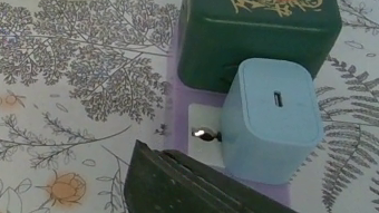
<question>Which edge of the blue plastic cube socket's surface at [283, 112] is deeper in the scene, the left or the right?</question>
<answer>right</answer>
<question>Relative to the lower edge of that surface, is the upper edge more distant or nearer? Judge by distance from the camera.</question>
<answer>more distant</answer>
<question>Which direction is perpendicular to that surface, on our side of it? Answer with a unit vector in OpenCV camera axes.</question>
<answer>x=0.17, y=-0.47, z=-0.87</answer>
